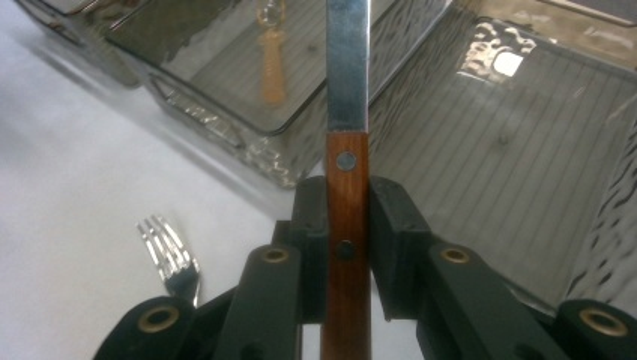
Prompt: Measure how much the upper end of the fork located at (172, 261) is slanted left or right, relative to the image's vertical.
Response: left by 29 degrees

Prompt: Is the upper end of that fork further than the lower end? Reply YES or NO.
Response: YES

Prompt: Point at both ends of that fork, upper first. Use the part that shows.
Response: (148, 217) and (197, 305)

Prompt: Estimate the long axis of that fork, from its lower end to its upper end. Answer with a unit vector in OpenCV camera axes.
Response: x=-0.62, y=-0.66, z=0.44

